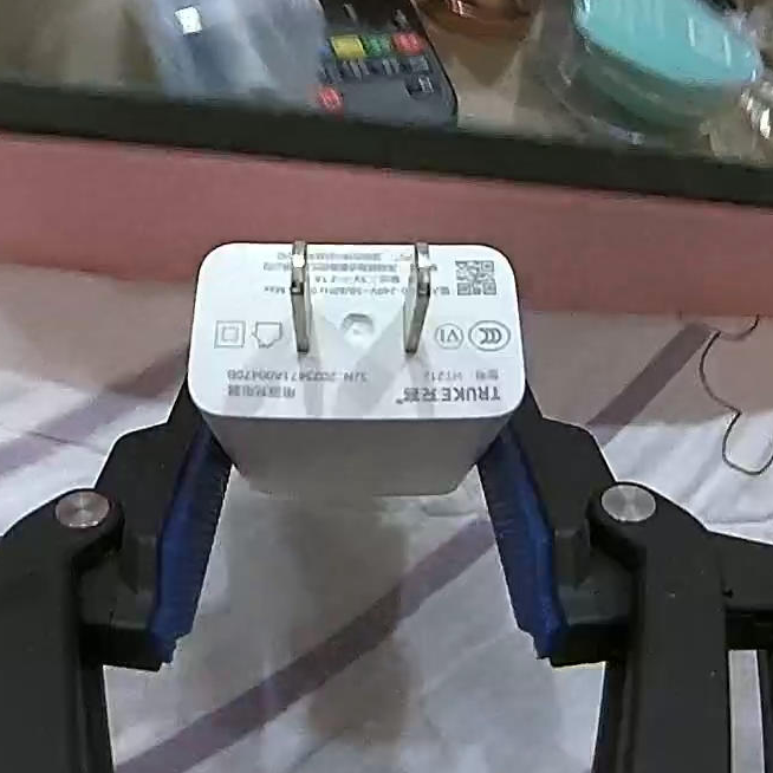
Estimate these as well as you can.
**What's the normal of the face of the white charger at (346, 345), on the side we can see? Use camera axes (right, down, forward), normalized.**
[0.05, -0.22, -0.97]

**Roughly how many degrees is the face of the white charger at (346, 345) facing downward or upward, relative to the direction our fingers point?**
44° upward

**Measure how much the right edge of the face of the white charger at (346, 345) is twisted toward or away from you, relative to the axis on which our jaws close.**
1° toward me

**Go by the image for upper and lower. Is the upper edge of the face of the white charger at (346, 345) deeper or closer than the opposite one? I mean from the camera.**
deeper

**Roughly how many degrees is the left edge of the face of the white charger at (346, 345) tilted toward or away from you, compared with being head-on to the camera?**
0°

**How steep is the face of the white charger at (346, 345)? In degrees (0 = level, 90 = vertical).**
13°

